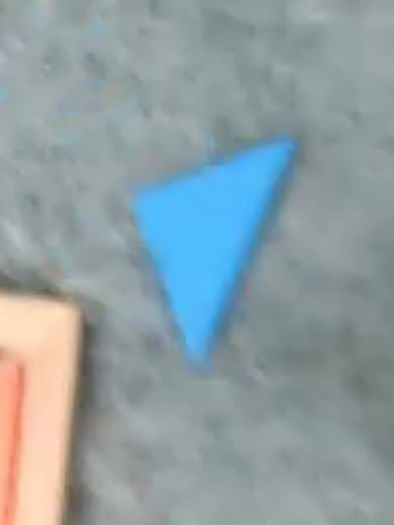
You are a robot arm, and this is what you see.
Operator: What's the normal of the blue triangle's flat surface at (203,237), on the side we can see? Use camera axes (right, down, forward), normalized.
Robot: [-0.05, -0.03, -1.00]
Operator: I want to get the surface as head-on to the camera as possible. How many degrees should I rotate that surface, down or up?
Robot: turn it 3 degrees down
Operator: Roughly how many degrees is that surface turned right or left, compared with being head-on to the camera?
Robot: 3 degrees left
